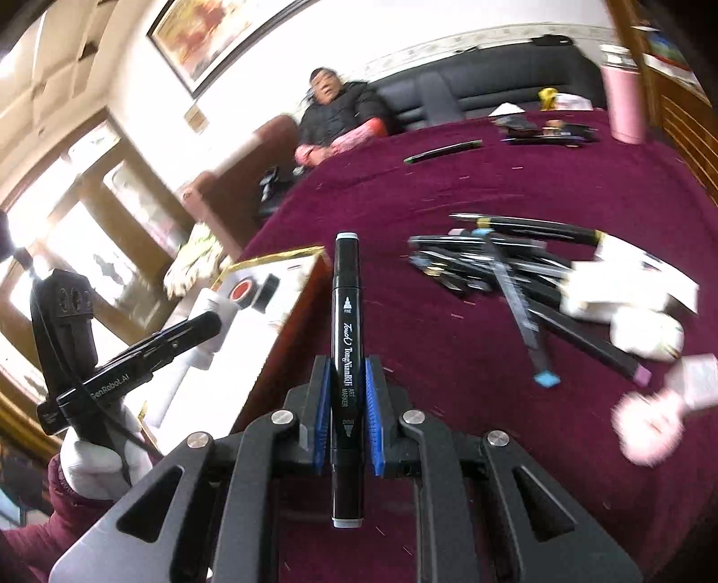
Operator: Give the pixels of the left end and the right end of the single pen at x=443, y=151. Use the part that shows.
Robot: x=404, y=162 and x=482, y=142
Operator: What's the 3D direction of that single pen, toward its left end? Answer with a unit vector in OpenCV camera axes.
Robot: (-0.86, 0.12, 0.49)
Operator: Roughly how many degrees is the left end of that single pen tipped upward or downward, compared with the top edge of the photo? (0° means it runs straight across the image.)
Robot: 14 degrees downward.
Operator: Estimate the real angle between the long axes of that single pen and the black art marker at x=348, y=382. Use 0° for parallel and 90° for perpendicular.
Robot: 83 degrees.
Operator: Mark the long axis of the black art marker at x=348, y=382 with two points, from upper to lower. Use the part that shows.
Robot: x=347, y=232 and x=348, y=528
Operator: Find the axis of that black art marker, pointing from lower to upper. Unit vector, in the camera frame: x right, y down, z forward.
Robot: (-0.02, -0.91, 0.42)
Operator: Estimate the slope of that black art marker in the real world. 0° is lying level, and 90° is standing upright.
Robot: 17 degrees.
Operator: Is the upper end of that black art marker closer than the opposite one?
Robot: No.
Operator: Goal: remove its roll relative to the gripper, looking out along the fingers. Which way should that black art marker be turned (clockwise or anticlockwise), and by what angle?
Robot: 0 degrees.
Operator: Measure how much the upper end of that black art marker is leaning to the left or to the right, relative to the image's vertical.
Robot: 0 degrees.
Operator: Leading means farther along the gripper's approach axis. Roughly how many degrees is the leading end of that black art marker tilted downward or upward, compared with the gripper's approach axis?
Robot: 51 degrees upward.
